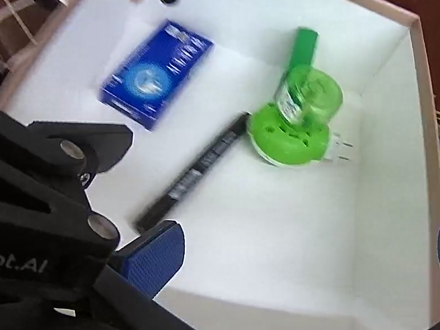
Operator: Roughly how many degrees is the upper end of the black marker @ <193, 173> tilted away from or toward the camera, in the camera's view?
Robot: 26° away from the camera
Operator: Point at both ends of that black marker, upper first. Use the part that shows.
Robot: <250, 114> and <138, 233>
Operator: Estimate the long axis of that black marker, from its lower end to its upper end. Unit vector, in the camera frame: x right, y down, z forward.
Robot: (0.60, -0.64, 0.48)
